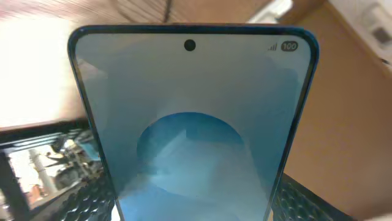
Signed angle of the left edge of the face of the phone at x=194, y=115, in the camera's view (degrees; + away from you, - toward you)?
3

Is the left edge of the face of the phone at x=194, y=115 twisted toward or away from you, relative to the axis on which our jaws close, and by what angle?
2 degrees away from me

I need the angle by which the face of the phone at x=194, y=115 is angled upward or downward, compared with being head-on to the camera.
30 degrees downward

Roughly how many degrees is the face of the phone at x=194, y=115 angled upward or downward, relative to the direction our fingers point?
2 degrees downward

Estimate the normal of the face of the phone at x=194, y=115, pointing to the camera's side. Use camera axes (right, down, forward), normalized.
(-0.04, 0.48, -0.88)

